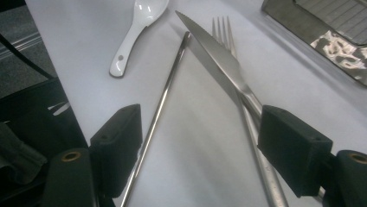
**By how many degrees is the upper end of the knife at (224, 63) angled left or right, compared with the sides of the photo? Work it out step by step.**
Ends: upper (180, 7); lower (266, 118)
Result: 38° left

